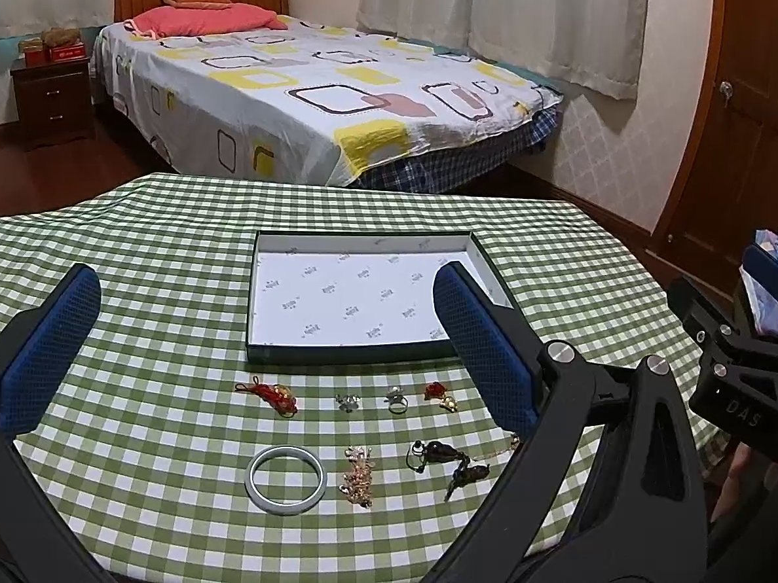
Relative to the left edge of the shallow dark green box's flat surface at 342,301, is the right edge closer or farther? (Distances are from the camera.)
Farther.

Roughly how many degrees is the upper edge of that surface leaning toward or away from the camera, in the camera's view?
45 deg away.

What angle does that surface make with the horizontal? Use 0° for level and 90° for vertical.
1 deg.

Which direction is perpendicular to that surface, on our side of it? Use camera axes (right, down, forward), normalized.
(0.19, -0.72, -0.66)

